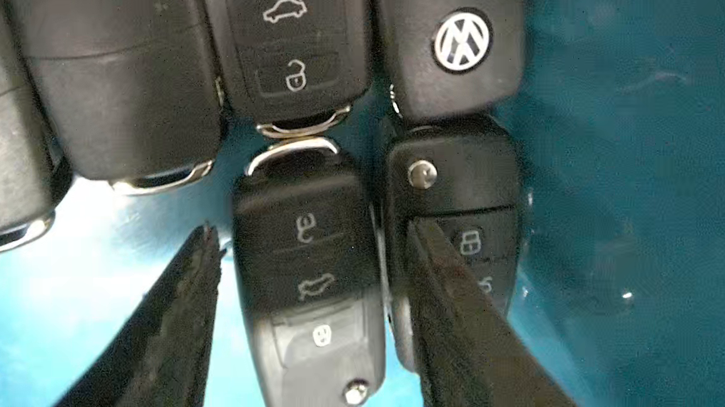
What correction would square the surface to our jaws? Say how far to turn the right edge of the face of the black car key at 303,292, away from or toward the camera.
turn it 10 deg toward the camera
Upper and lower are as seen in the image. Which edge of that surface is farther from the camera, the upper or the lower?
lower
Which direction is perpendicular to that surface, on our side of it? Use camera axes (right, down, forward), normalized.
(0.28, 0.53, -0.80)
